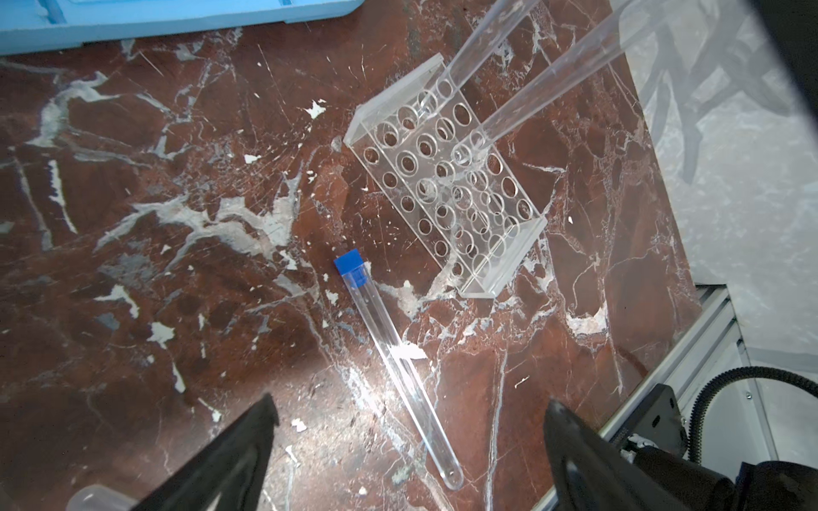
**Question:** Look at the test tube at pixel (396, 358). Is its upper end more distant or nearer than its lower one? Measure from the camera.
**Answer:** Nearer.

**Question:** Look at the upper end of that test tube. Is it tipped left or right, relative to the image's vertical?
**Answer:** Left.

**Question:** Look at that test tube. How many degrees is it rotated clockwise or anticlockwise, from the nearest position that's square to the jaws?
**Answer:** 27° anticlockwise.

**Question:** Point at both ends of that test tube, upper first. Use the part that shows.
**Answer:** (346, 253) and (458, 489)

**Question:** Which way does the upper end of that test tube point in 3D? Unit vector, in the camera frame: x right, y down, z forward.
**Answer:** x=-0.43, y=-0.89, z=-0.13

